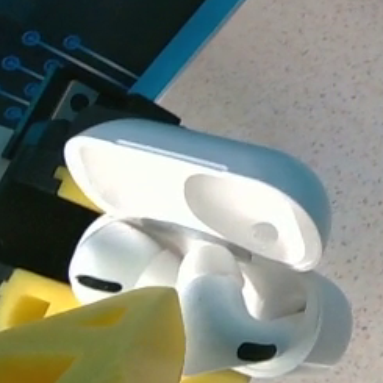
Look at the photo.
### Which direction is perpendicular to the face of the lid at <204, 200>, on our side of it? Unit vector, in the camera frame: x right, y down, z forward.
(-0.56, 0.57, -0.59)

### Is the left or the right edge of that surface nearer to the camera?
The right edge.

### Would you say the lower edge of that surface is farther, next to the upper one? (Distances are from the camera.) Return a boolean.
True

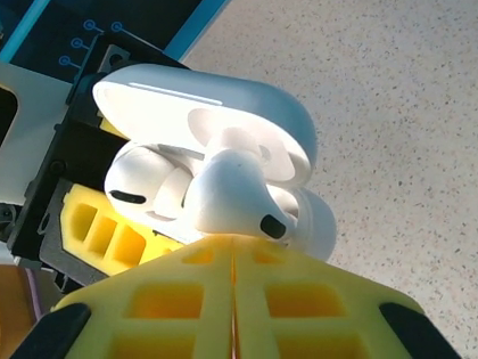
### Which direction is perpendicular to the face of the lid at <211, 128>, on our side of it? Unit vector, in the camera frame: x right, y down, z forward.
(-0.43, 0.77, -0.47)

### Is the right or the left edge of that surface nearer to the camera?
The right edge.

